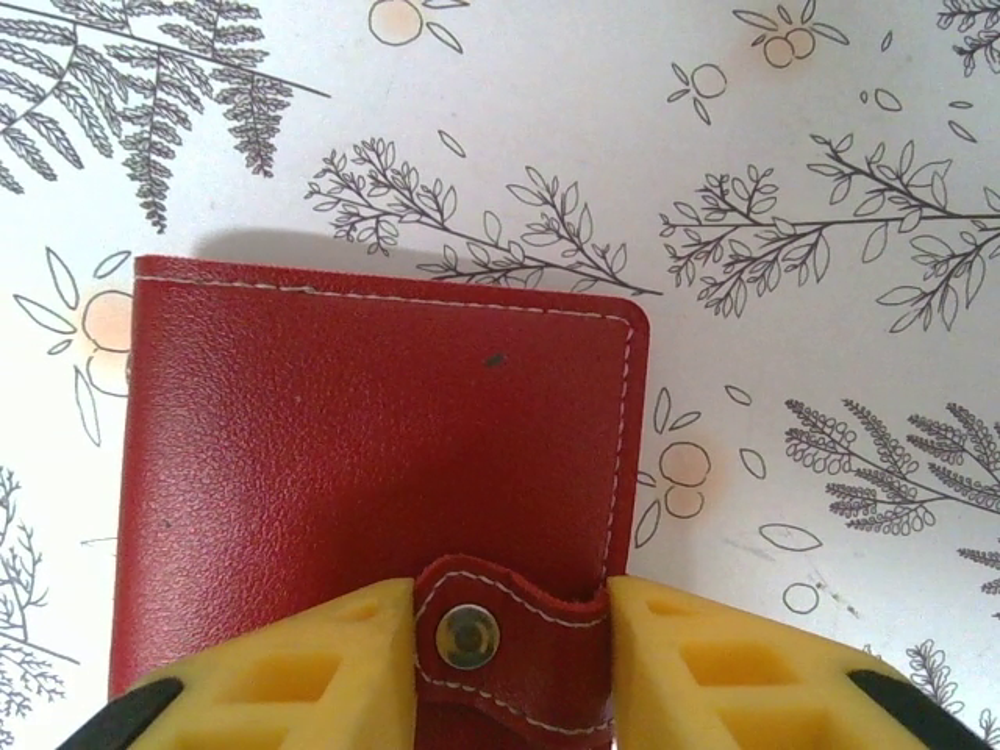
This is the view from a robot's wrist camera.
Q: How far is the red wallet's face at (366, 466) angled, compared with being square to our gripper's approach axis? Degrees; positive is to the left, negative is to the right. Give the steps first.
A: Normal (right, down, forward): x=0.07, y=0.08, z=-0.99
Fingers: x=0.00, y=-0.42, z=0.91
Result: -4
